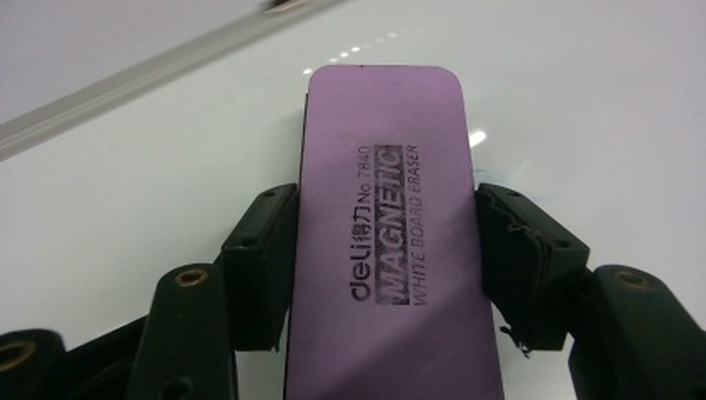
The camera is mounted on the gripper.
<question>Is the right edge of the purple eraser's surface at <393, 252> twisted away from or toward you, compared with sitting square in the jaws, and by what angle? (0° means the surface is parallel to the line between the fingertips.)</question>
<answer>1° away</answer>
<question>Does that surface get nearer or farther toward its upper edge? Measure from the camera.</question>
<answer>farther</answer>
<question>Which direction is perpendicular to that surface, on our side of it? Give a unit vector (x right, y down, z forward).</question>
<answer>x=0.01, y=-0.41, z=-0.91</answer>
